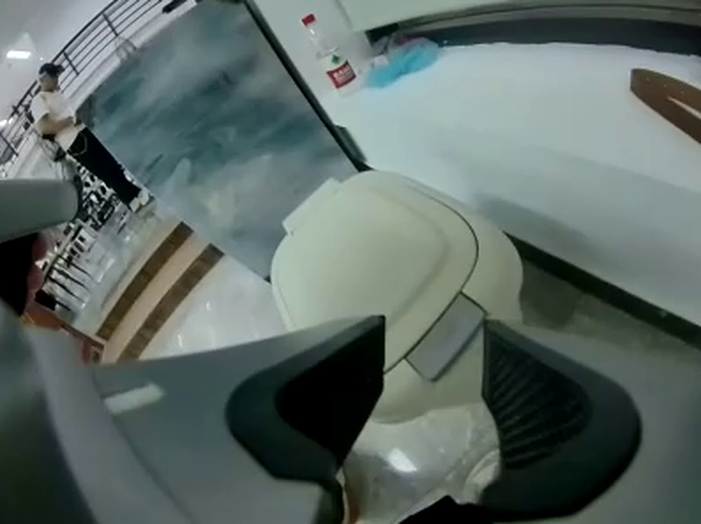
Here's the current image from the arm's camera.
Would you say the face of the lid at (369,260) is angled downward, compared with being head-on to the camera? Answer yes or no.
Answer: No.
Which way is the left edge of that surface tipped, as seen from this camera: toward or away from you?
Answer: Away.
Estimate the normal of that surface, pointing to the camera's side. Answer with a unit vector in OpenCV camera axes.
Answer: x=-0.56, y=-0.49, z=-0.67
